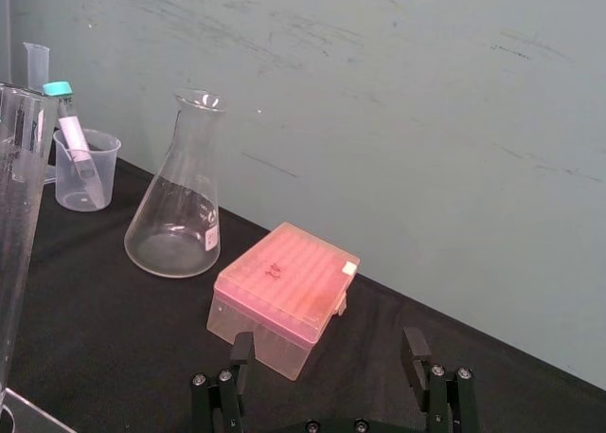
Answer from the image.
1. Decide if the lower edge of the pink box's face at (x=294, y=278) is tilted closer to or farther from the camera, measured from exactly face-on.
closer to the camera
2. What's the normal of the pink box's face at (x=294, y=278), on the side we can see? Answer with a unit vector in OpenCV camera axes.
[0.31, -0.84, -0.45]
